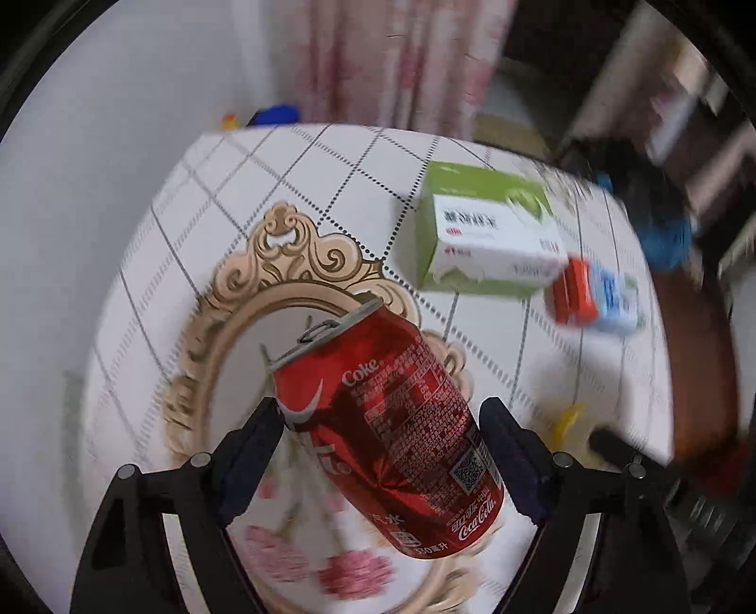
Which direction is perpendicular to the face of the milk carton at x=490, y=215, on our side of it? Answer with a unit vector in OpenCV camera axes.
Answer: x=0.05, y=-0.36, z=-0.93
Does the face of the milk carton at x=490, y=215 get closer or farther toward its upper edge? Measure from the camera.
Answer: Farther.
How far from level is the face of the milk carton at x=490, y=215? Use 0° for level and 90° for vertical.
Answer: 2°.
